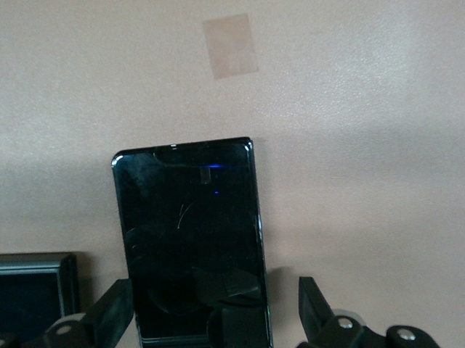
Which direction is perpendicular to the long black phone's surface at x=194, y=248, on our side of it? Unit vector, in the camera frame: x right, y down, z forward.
x=0.02, y=0.10, z=-0.99
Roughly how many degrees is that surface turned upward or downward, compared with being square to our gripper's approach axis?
1 deg downward
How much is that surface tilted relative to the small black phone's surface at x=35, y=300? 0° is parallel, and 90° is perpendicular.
2 deg
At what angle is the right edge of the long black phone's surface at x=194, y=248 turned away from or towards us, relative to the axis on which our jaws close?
2 deg away from us
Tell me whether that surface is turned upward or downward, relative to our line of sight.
Downward
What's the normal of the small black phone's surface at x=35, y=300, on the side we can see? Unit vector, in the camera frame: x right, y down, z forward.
x=-0.01, y=0.13, z=-0.99
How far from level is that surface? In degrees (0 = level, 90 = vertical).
3 deg
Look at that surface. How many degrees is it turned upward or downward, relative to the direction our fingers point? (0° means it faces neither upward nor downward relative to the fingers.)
3 deg downward
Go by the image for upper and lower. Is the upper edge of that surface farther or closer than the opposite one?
Closer
